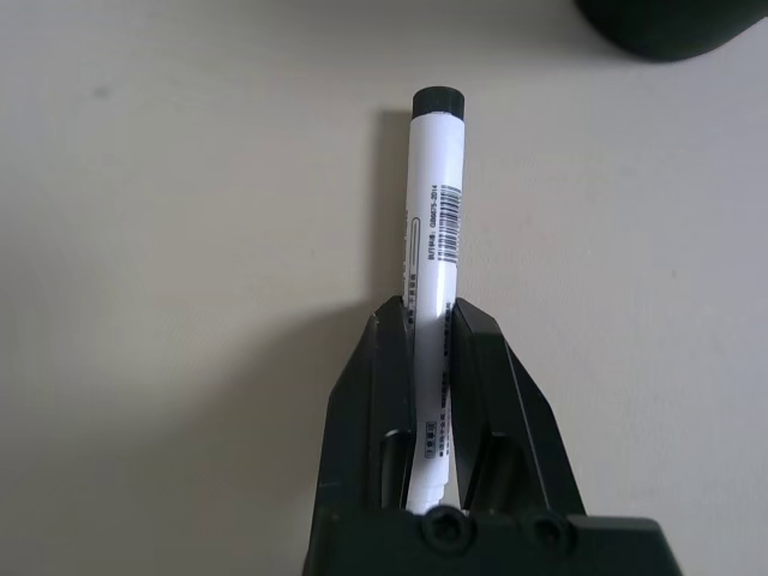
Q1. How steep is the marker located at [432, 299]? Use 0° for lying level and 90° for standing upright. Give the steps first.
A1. Ends: upper [433, 87]; lower [431, 514]
Axis, lower to upper (right, down, forward): (0.01, -1.00, 0.03)
Up: (0.09, -0.08, -0.99)
Result: 3°

